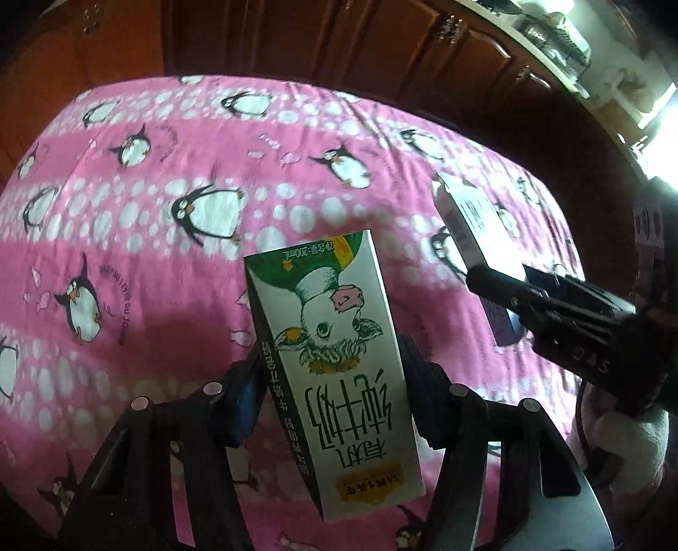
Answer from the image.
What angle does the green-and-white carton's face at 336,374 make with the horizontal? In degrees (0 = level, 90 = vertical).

16°.

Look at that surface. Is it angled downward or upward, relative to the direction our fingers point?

Upward.

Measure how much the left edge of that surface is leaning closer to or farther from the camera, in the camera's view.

6° closer to the camera.

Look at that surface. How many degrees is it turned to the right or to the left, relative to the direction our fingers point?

5° to the right.

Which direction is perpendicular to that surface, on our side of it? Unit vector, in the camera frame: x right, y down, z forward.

[0.11, -0.15, -0.98]

